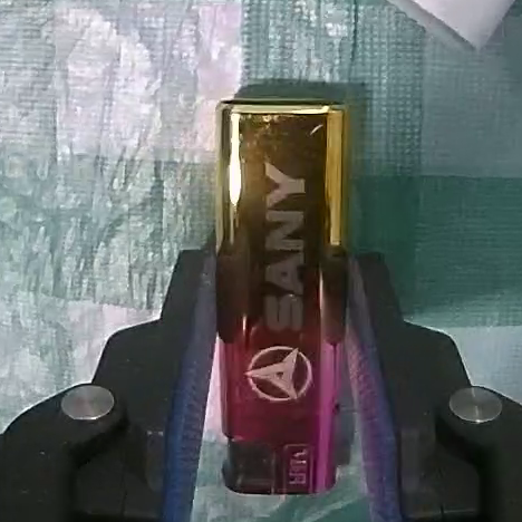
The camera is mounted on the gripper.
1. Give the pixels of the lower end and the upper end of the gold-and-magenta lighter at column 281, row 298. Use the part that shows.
column 279, row 493 and column 282, row 101
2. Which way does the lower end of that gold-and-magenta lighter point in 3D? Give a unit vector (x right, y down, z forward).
[0.00, 0.96, 0.28]
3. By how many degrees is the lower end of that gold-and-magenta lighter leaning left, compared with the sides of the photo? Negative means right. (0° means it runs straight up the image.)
0
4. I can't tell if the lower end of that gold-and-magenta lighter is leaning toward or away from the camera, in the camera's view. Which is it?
away
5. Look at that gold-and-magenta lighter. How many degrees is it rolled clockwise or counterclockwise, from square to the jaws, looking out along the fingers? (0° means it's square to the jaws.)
0 deg
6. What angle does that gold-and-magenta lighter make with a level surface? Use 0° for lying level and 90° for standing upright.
3 deg
